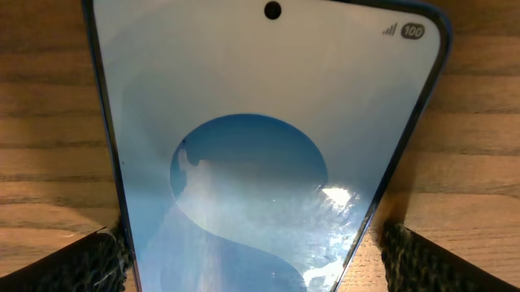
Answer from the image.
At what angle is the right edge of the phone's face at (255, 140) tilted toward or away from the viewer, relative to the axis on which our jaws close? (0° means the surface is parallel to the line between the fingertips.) Toward the viewer by 1°
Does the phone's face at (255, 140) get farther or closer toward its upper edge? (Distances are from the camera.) Closer
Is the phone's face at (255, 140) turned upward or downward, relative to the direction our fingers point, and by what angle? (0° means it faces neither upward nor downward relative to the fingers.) Downward by 6°
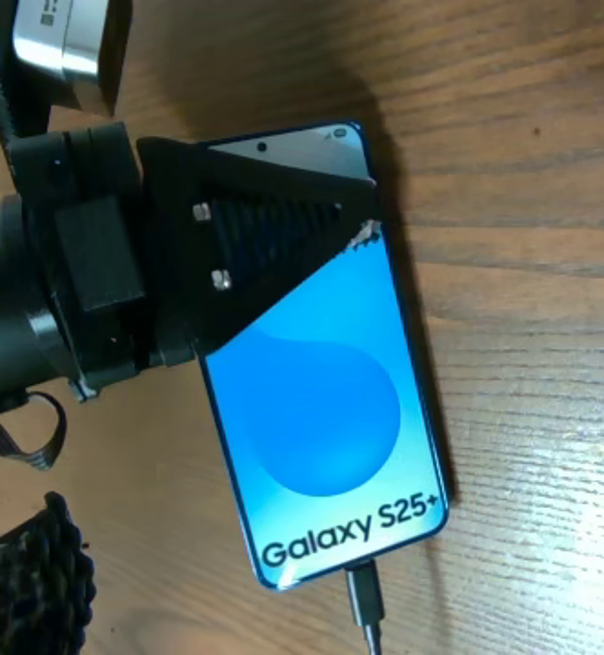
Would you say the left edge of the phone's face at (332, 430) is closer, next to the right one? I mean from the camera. Yep
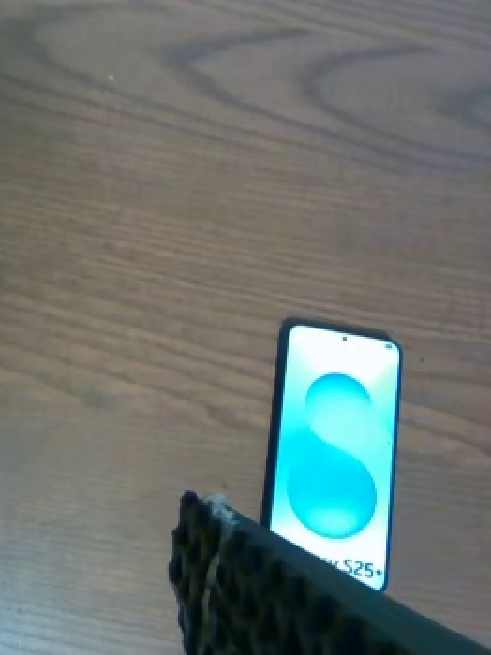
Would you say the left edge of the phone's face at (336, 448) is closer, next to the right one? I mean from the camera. Yep
